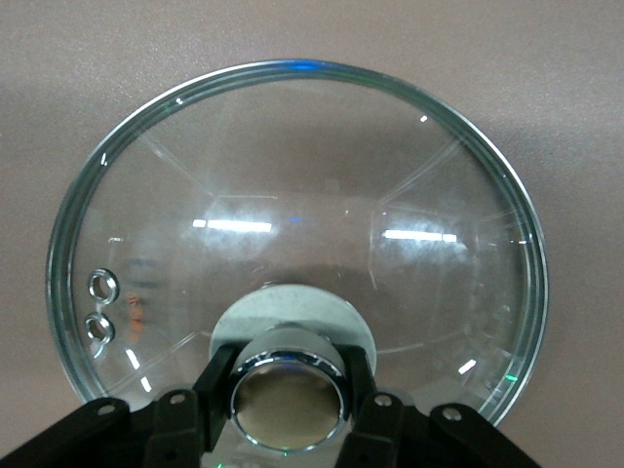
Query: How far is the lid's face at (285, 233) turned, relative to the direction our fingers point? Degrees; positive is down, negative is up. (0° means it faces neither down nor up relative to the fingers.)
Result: 12
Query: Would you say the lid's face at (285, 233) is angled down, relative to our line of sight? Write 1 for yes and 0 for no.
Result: 1
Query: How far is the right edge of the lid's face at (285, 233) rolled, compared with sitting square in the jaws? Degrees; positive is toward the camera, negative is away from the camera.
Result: -1
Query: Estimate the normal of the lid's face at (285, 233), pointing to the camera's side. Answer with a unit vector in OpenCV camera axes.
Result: x=0.01, y=0.27, z=-0.96
